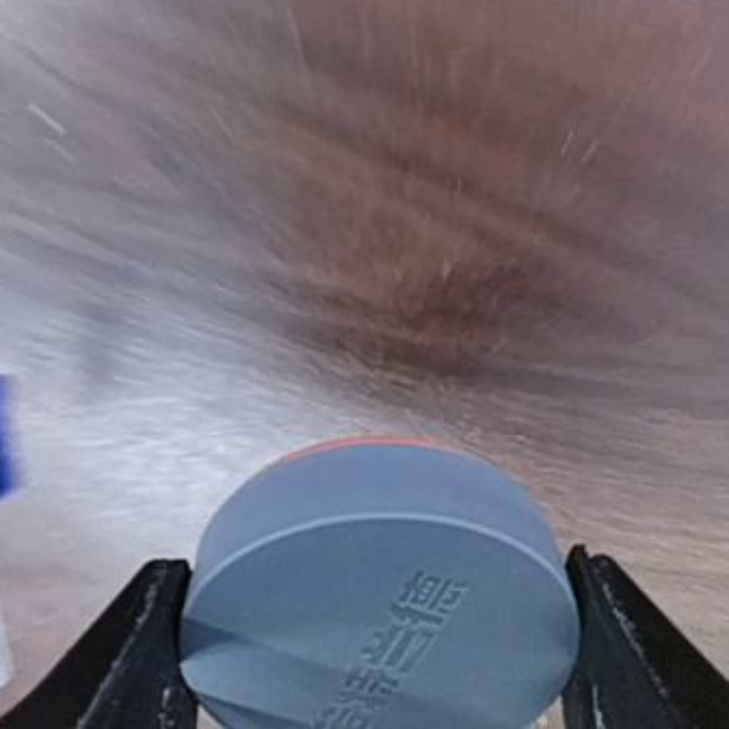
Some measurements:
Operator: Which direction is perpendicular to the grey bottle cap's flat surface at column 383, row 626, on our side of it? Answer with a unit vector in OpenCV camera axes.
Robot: [0.05, 0.35, -0.94]
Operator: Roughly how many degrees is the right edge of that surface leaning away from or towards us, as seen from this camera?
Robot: 5 deg away
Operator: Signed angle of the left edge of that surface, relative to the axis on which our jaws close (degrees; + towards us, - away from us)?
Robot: 4
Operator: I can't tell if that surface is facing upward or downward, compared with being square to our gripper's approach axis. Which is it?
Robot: Up
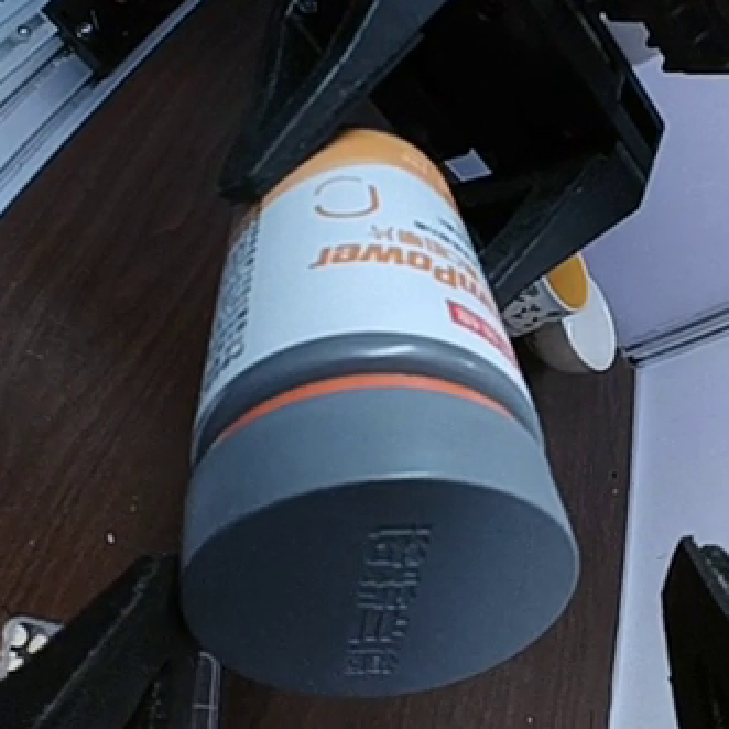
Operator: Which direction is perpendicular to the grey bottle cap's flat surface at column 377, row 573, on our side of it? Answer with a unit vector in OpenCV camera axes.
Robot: [0.06, 0.60, -0.80]
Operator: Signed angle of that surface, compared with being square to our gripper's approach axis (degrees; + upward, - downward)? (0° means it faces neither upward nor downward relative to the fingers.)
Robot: -1
